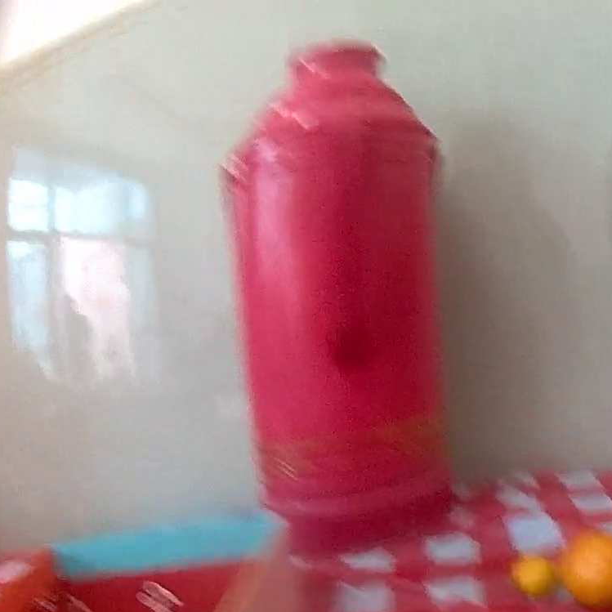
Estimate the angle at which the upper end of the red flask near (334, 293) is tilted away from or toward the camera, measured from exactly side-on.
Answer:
away from the camera by 1°
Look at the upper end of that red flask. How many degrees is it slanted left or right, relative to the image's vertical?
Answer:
left by 3°
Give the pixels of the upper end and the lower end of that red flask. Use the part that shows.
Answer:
(337, 43) and (362, 546)
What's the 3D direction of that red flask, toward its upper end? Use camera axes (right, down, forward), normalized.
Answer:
x=-0.11, y=-0.99, z=0.00
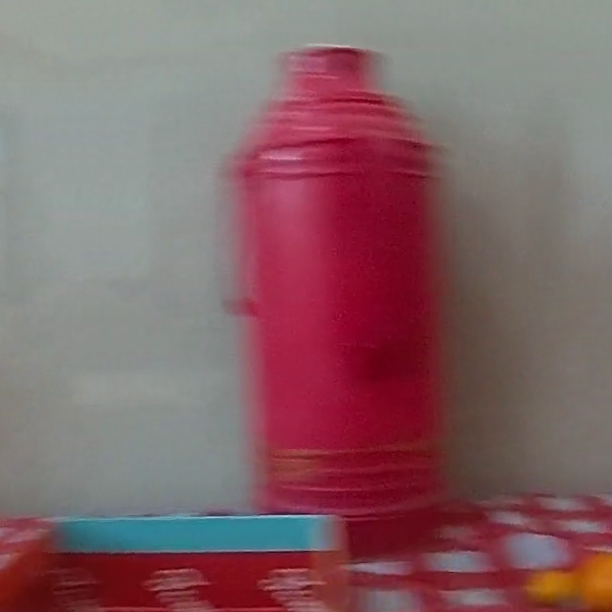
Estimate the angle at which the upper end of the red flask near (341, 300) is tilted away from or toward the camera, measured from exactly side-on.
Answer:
toward the camera by 1°
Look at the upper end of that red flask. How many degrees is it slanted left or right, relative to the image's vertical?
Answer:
left by 4°
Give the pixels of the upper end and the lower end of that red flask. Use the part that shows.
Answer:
(323, 46) and (354, 556)
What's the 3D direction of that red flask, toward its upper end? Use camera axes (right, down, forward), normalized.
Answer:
x=-0.06, y=-1.00, z=-0.02
